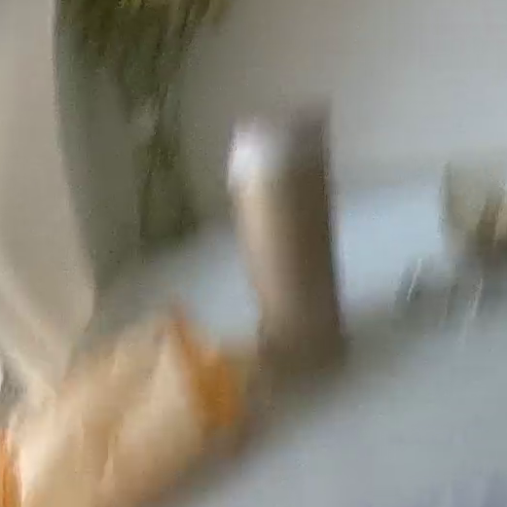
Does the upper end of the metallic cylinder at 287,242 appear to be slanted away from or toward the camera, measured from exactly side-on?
Toward the camera
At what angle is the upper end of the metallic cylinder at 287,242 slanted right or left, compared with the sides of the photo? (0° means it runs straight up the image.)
Left by 7°
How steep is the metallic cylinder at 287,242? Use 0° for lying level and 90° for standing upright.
89°
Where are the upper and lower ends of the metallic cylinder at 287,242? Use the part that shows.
277,113 and 309,371
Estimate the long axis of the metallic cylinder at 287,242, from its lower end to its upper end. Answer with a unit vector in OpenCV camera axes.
[-0.22, -0.91, -0.34]
